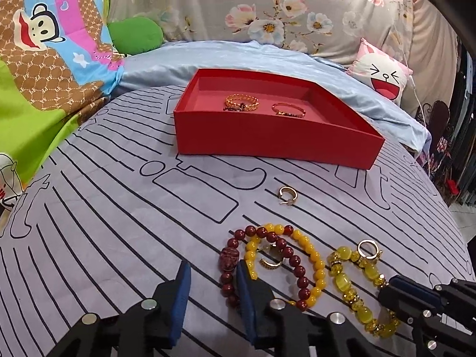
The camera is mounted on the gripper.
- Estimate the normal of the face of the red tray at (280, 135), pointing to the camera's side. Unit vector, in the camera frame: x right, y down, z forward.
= x=0.06, y=0.68, z=-0.73
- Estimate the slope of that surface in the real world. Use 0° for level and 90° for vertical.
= 89 degrees
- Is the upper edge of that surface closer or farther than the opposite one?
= closer
